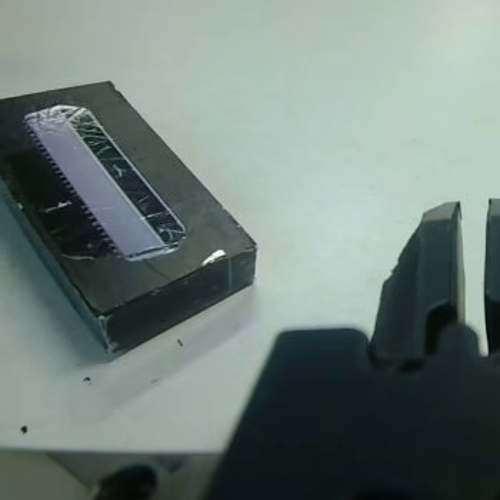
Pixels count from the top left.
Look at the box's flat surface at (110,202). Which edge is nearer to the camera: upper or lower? The lower edge.
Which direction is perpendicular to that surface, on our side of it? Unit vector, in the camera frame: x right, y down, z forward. x=-0.04, y=-0.59, z=-0.80
